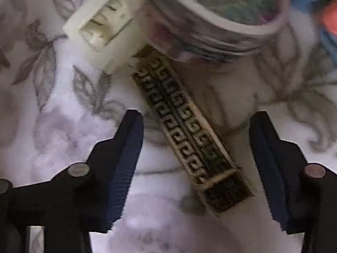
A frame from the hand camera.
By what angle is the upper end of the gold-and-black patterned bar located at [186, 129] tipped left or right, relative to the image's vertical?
left by 33°
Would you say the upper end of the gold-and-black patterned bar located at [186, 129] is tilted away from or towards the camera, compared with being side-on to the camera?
away from the camera
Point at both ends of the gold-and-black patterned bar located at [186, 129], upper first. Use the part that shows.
[138, 51] and [237, 205]
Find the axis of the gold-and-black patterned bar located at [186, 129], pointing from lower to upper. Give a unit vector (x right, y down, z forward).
[-0.51, -0.84, 0.17]
